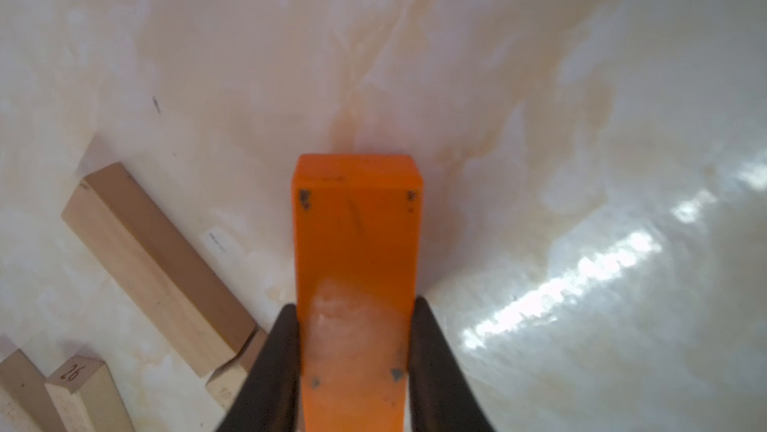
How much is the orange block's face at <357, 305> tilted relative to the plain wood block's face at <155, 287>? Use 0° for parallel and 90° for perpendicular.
17 deg
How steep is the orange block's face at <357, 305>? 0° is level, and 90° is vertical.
18 deg
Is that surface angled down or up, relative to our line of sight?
down
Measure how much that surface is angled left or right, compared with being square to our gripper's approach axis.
0 deg
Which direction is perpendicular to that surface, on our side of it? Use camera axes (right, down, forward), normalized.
[0.09, 0.50, -0.86]
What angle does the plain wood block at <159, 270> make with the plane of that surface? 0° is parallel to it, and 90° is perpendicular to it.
11 deg
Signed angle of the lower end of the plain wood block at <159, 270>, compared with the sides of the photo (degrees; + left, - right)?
-39
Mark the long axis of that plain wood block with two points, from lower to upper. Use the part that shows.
<231, 360> and <85, 177>
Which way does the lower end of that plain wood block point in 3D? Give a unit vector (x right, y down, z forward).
[0.63, 0.73, 0.27]
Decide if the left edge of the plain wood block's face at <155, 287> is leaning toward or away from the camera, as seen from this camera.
away from the camera
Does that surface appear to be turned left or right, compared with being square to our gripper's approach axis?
left
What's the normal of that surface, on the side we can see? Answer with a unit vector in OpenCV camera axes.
[-0.21, 0.51, -0.84]
